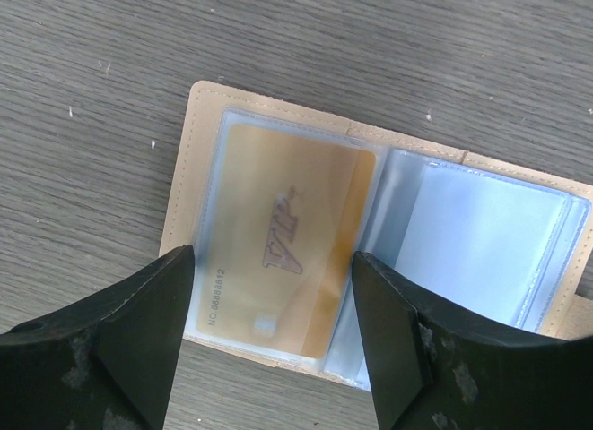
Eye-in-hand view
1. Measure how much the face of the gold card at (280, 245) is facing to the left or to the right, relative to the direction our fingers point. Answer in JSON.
{"direction": "left", "degrees": 6}
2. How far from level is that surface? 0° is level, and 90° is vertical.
1 degree.
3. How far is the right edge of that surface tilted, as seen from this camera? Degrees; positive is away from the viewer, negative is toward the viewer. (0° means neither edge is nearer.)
-4
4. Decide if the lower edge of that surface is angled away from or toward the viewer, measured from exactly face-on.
Away.
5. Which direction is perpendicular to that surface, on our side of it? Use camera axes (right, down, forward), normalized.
[-0.03, 0.19, -0.98]
